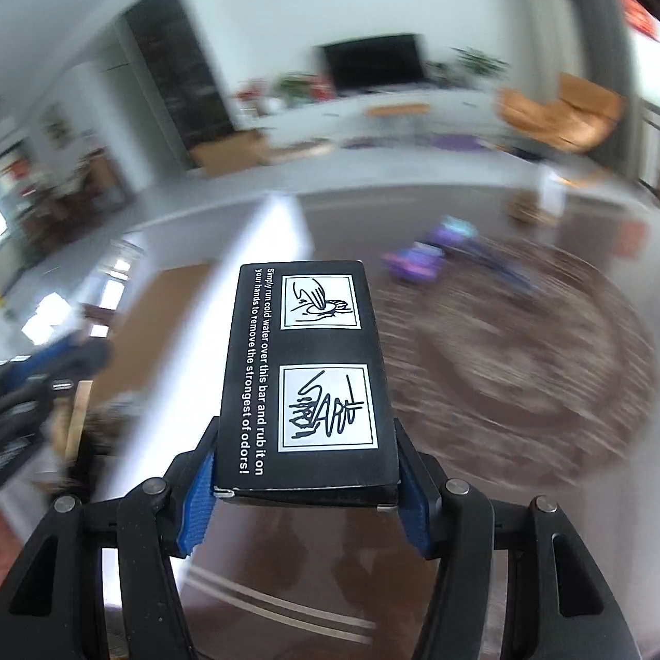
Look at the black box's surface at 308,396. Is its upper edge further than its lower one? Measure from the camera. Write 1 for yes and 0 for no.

1

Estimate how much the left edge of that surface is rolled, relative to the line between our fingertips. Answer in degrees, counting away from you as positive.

3

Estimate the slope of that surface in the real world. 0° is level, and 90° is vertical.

14°.

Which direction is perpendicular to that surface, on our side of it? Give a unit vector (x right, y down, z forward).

x=0.02, y=-0.60, z=-0.80

